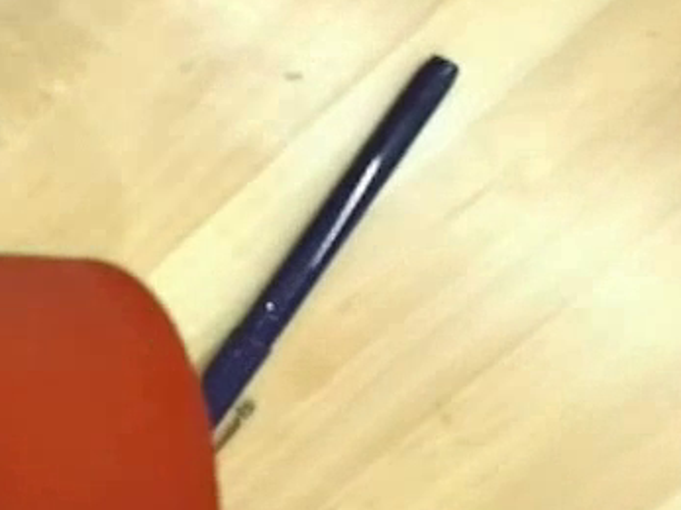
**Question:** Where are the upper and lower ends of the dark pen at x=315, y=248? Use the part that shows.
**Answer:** x=445, y=58 and x=196, y=420

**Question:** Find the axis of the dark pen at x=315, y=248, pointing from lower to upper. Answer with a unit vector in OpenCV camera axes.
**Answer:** x=0.54, y=-0.84, z=0.11

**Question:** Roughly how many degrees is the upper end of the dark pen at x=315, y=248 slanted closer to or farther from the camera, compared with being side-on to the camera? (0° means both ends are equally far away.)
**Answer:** farther from the camera by 6°

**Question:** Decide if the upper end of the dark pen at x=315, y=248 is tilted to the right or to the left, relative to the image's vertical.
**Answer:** to the right

